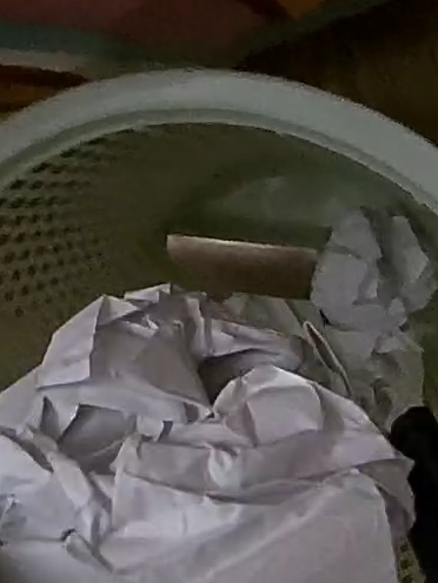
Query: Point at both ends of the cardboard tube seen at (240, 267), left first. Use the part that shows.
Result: (165, 258) and (315, 277)
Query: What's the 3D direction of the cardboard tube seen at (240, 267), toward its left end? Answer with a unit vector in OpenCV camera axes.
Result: x=-0.97, y=-0.13, z=0.21
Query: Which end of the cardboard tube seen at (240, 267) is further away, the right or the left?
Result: Left.
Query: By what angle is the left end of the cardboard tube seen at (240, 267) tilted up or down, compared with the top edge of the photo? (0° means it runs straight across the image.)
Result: Up by 7 degrees.
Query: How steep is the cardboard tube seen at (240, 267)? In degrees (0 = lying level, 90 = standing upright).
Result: 0 degrees.
